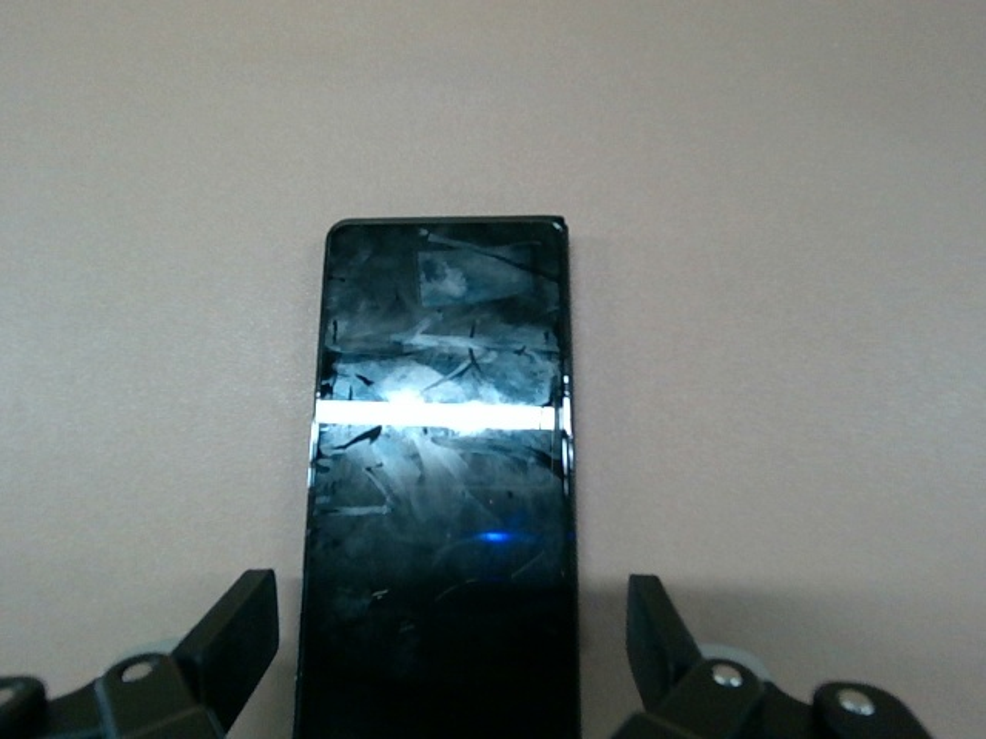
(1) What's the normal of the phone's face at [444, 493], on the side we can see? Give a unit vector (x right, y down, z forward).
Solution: [-0.01, -0.22, -0.98]
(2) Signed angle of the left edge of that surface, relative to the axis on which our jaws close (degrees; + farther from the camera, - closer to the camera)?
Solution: 1
